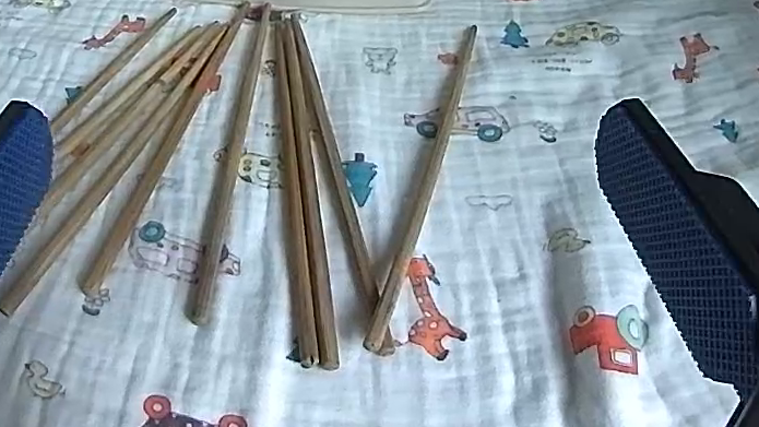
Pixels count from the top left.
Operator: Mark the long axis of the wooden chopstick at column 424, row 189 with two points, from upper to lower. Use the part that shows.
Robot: column 474, row 25 and column 367, row 350
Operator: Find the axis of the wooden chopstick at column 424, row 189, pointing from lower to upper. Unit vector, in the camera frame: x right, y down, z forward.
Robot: [0.28, -0.74, 0.61]
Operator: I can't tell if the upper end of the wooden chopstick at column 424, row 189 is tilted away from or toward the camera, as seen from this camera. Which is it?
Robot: Away.
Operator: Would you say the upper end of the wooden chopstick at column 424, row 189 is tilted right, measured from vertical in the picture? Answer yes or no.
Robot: Yes.
